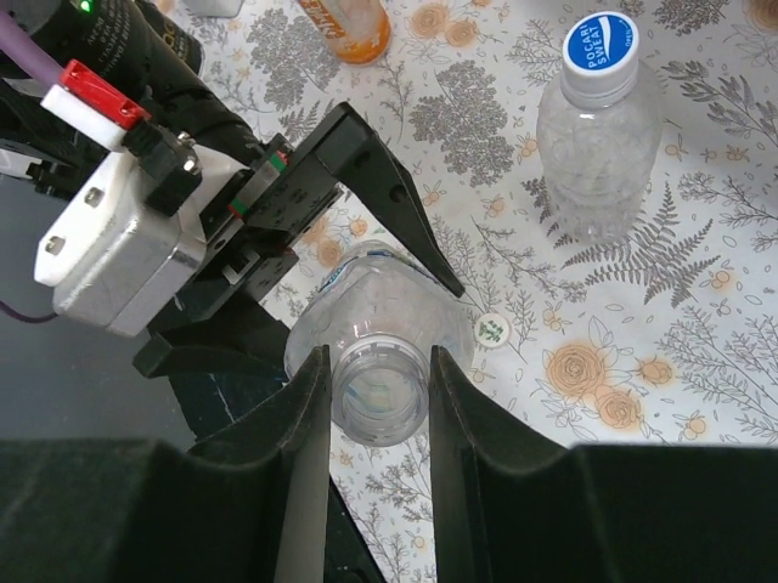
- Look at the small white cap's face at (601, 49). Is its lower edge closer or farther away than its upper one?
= closer
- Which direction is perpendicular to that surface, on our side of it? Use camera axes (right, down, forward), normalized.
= x=-0.39, y=-0.12, z=-0.91
